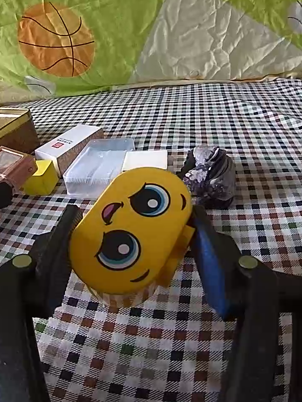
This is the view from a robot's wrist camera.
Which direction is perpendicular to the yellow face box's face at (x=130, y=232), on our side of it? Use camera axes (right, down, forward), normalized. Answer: [0.03, -0.52, -0.85]
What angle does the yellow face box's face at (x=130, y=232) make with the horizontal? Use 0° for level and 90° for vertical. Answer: 19 deg
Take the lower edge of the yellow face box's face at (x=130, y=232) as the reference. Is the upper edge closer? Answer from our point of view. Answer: nope
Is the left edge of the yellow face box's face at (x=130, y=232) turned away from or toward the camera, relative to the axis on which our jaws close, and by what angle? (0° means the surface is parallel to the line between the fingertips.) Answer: away by 2 deg
